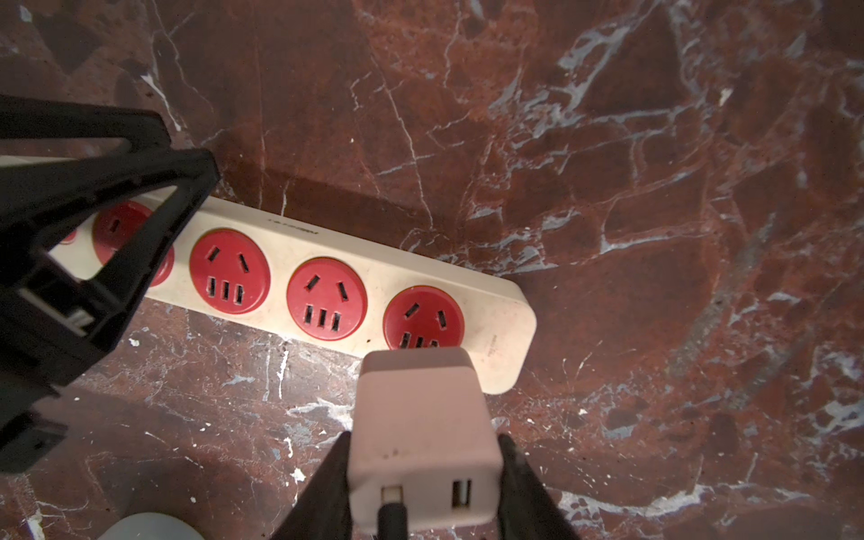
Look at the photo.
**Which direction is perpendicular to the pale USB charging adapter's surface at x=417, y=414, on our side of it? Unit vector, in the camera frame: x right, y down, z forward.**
[0.01, -0.90, -0.43]

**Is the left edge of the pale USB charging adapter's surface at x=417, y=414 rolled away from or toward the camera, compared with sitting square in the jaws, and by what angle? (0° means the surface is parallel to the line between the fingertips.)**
Away by 1 degree

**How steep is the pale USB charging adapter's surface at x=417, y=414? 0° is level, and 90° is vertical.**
80 degrees

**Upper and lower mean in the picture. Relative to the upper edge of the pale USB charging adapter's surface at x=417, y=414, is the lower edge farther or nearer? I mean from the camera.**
Nearer

